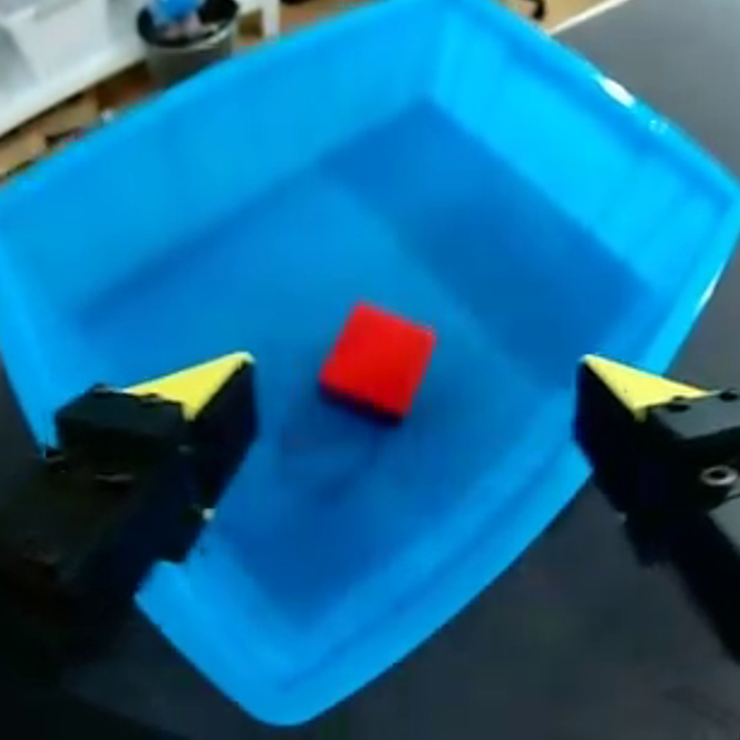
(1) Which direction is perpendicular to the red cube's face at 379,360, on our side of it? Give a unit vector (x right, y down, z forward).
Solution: [0.08, -0.26, -0.96]
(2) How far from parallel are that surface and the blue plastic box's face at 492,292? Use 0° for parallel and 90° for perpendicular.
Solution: 2°.
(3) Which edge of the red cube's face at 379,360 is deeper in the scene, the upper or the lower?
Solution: Upper.
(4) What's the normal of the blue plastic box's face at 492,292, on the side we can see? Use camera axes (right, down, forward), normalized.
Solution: [0.07, -0.29, -0.96]
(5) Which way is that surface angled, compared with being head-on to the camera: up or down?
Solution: Up.
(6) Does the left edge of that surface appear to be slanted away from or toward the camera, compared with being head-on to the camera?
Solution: Toward.
